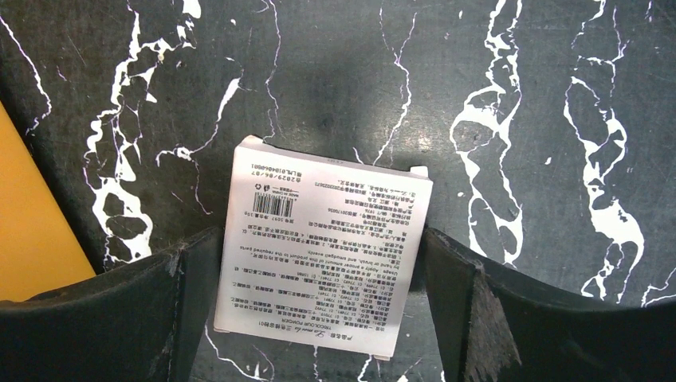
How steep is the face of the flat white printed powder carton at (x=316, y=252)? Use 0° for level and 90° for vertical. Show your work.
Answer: Normal (right, down, forward): [-0.01, 0.16, -0.99]
Up: [0.00, 0.19, -0.98]
Result: 2°
